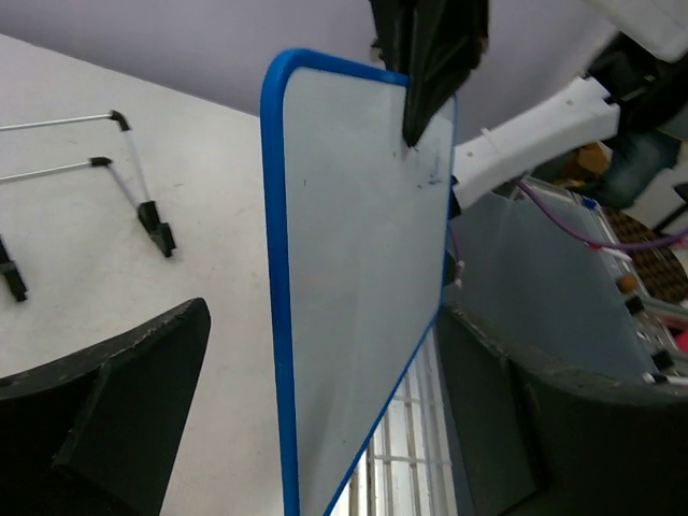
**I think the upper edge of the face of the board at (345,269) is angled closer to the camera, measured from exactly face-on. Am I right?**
yes

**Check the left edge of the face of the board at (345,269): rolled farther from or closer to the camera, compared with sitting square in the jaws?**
closer to the camera

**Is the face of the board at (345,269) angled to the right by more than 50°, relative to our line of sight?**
yes

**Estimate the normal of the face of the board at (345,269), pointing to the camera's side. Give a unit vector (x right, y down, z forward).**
x=0.91, y=0.13, z=-0.39

